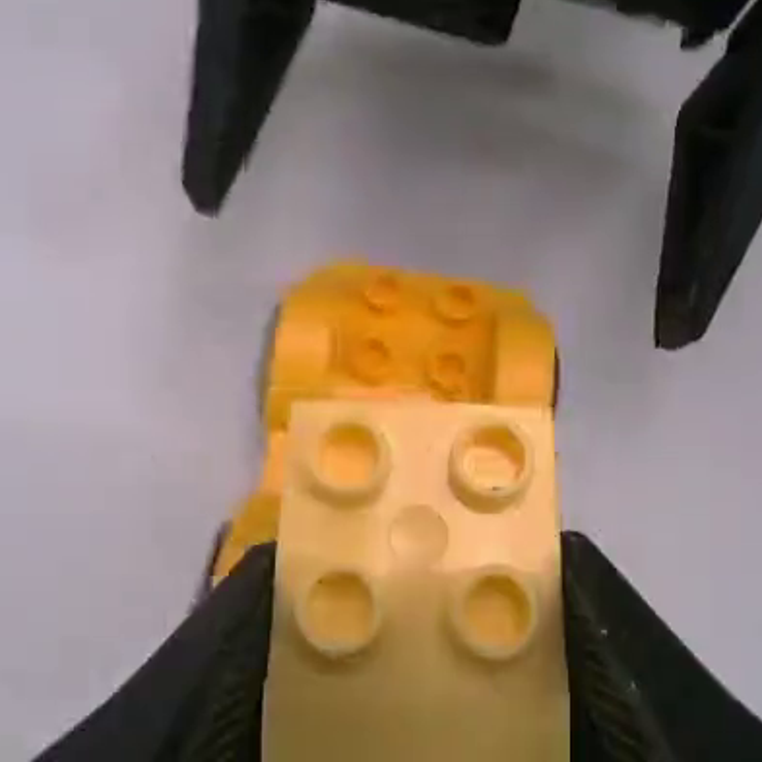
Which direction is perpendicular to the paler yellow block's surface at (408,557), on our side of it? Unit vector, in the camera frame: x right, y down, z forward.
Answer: [-0.05, -0.38, -0.92]
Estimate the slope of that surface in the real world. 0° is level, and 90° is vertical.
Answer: 6°.
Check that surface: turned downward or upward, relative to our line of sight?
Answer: Upward.
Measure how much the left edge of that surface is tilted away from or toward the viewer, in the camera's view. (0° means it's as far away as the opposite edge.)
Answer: 1° away from the viewer.
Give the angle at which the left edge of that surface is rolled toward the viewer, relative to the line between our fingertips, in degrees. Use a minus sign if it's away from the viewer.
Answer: 0
